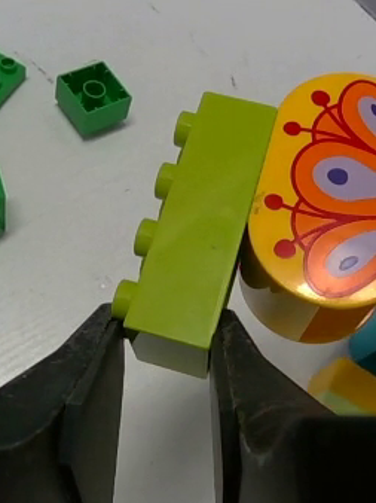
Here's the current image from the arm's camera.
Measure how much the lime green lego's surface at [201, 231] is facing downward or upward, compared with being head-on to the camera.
up by 22 deg
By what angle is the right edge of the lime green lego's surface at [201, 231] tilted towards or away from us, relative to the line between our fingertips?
towards by 3 deg
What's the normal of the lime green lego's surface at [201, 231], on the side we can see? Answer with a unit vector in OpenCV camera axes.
x=-0.07, y=-0.35, z=-0.93
